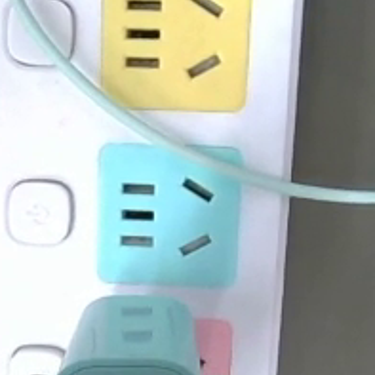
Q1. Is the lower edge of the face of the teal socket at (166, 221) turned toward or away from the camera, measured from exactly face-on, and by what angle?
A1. 6 deg away from the camera

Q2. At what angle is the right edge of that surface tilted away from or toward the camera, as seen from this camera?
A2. 3 deg toward the camera

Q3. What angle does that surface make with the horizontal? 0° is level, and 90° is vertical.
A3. 2 deg

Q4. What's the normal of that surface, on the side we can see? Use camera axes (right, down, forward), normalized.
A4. x=-0.02, y=0.06, z=-1.00

